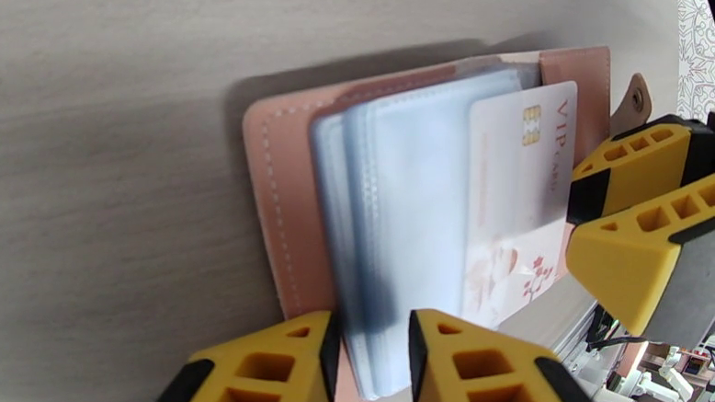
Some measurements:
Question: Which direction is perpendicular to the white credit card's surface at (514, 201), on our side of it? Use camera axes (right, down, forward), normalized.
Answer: (0.48, 0.32, -0.82)

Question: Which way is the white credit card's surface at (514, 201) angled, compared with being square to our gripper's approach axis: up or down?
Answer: up

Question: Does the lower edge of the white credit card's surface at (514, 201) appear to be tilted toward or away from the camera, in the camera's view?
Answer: away

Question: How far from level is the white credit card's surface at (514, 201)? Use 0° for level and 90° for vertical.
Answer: 7°

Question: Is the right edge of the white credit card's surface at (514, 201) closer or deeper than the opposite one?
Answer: deeper

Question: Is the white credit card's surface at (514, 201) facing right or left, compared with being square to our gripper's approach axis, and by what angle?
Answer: 29° right

